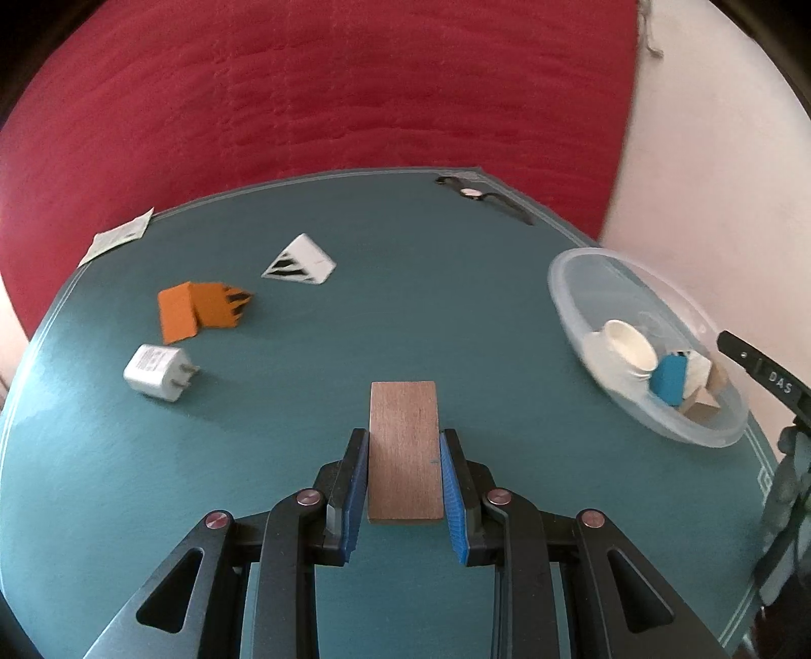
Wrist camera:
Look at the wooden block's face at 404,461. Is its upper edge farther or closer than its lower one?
Farther
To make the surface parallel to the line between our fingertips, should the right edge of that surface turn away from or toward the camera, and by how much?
Turn it 1 degree away from the camera
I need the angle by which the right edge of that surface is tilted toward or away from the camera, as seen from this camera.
0 degrees
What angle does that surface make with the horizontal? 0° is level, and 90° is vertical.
8 degrees
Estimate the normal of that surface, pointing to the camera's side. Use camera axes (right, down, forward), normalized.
[0.00, -0.63, -0.77]
